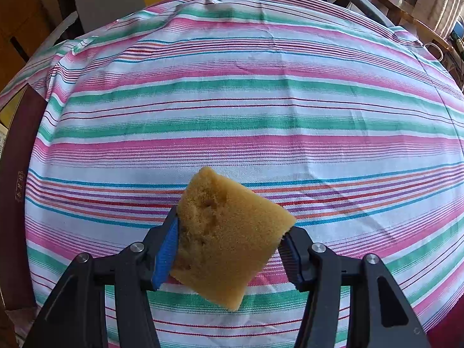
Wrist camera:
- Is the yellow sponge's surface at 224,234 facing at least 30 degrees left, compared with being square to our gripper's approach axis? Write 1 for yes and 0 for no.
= 0
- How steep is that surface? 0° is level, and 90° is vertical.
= 15 degrees.
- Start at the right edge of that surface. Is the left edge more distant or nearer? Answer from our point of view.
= More distant.
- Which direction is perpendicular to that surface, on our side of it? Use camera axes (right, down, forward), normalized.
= [-0.25, -0.22, -0.94]
